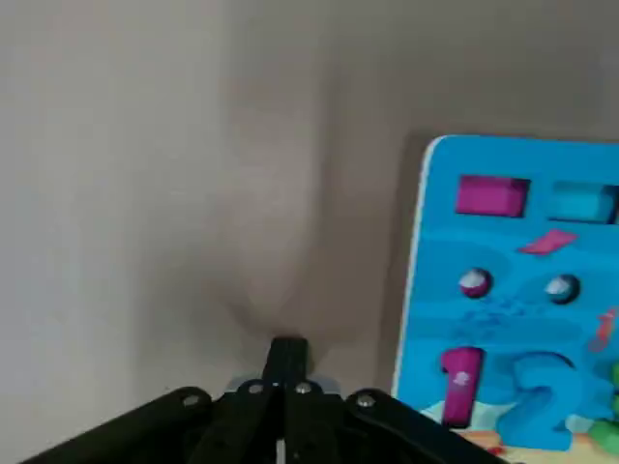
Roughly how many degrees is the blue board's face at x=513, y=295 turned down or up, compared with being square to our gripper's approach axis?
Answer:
Down by 5°
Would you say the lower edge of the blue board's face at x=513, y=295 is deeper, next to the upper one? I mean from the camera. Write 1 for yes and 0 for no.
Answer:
1
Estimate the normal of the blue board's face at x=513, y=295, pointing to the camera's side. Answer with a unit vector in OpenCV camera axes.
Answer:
[-0.03, 0.21, -0.98]
